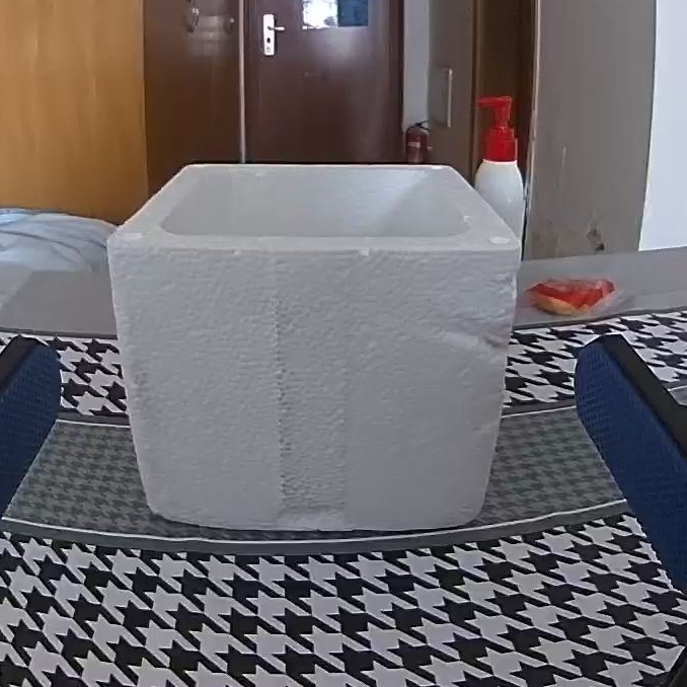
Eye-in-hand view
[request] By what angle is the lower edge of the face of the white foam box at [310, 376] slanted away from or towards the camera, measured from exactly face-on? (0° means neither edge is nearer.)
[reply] 31 deg away
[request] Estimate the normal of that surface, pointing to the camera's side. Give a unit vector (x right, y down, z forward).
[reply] [0.03, 0.47, -0.88]
